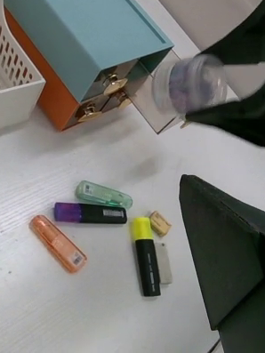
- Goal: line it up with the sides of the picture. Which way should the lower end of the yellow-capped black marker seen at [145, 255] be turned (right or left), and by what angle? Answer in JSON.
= {"turn": "left", "degrees": 10}
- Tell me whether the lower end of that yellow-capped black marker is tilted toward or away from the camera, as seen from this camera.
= toward
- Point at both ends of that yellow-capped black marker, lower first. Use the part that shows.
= [153, 296] and [139, 217]
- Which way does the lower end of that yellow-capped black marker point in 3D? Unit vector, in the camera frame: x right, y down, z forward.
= x=0.16, y=0.90, z=-0.40
